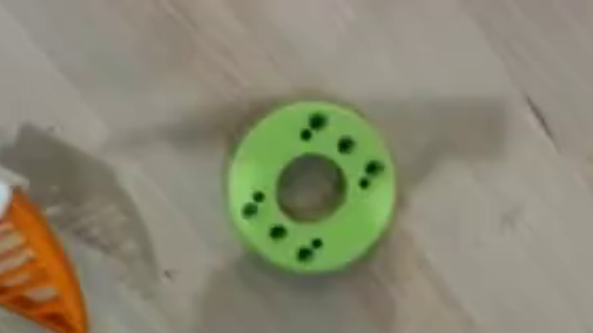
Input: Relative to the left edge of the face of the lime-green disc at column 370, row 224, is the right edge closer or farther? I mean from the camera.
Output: Farther
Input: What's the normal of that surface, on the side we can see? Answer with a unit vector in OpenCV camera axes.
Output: (0.08, 0.06, -0.99)
